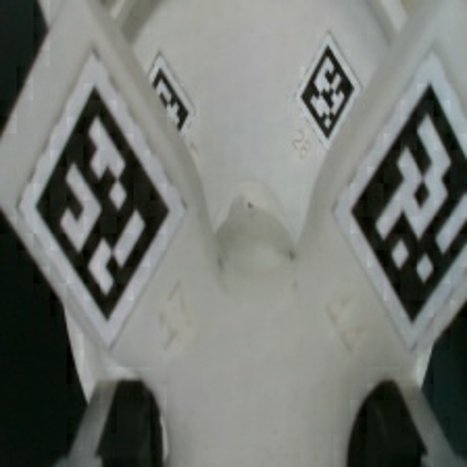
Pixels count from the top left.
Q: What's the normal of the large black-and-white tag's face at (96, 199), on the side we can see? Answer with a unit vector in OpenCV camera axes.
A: [-0.05, 0.23, -0.97]
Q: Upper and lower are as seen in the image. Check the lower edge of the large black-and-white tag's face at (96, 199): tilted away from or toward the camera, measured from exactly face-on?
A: Away from the camera.
